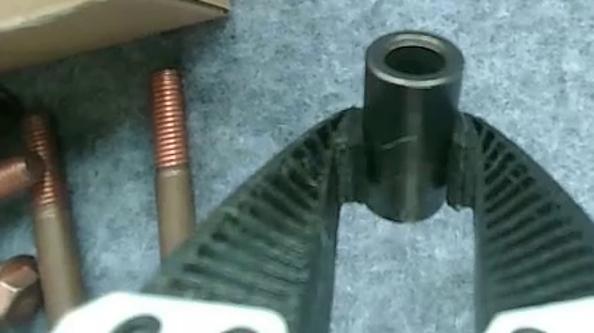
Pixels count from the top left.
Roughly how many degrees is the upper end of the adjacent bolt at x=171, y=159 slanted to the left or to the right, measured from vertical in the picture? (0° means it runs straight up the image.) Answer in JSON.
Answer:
{"direction": "left", "degrees": 5}
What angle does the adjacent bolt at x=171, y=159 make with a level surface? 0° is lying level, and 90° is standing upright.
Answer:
5 deg
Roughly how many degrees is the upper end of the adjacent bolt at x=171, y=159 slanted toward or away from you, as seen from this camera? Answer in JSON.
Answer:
{"direction": "away", "degrees": 2}
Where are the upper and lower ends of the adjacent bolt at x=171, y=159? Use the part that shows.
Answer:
x=164, y=69 and x=179, y=254
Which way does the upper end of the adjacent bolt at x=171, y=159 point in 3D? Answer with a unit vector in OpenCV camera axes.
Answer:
[-0.15, -0.99, -0.01]
